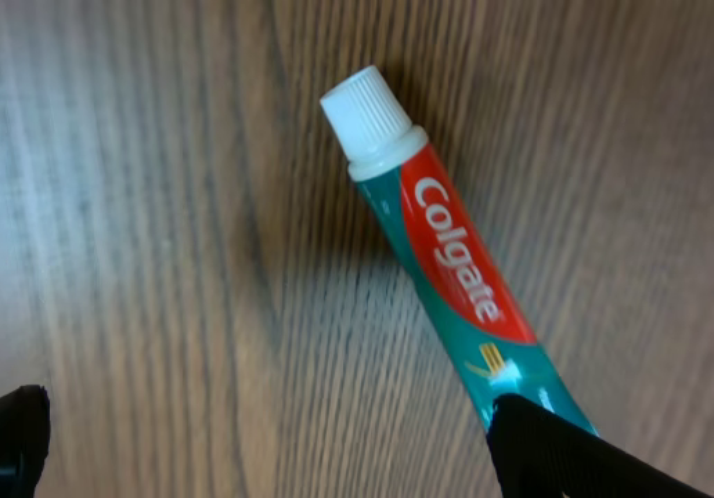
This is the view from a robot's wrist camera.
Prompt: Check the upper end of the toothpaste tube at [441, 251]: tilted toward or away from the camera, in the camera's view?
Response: toward the camera

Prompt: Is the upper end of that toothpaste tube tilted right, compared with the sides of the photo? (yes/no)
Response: no

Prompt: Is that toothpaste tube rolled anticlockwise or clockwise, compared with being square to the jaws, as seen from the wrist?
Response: anticlockwise

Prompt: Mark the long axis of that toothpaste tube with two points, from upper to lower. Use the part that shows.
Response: [348, 79] and [545, 449]

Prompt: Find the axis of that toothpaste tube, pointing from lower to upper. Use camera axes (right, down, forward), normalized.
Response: [-0.47, -0.80, -0.37]

